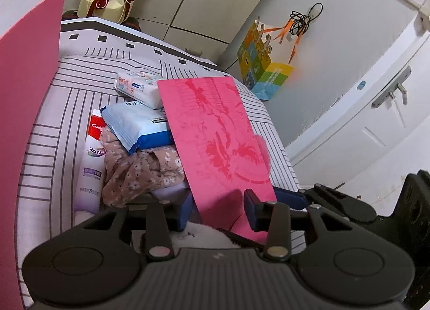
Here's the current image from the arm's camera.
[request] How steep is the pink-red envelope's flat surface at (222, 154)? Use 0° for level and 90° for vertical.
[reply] 27°
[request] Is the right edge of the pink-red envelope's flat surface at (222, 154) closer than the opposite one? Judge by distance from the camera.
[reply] no
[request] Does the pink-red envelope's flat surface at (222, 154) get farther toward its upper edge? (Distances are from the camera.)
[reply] yes
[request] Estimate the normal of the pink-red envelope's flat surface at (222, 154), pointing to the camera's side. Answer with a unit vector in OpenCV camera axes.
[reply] (0.28, -0.21, -0.94)
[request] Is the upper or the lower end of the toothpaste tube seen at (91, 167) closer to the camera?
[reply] lower
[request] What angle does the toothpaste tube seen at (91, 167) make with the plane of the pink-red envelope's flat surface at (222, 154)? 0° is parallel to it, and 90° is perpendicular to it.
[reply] 26°
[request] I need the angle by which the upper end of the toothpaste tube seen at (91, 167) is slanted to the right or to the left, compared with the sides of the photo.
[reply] right by 6°
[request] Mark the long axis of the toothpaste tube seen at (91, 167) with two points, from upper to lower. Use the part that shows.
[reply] (100, 110) and (88, 225)
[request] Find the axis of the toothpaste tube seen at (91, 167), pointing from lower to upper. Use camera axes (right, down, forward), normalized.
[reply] (-0.27, -0.78, 0.56)
